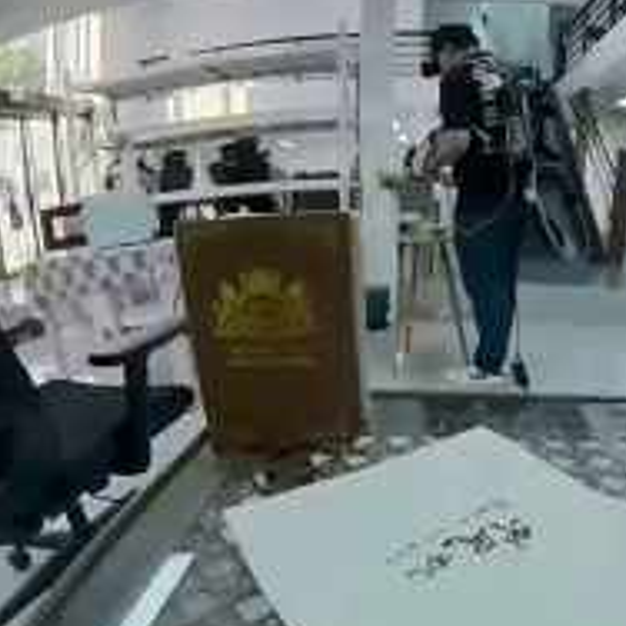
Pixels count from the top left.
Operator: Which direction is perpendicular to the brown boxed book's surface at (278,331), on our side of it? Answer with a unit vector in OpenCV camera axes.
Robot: x=-0.16, y=0.21, z=-0.96
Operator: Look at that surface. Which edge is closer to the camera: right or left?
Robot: The right edge
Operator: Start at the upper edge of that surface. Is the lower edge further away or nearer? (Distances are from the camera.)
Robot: Further away
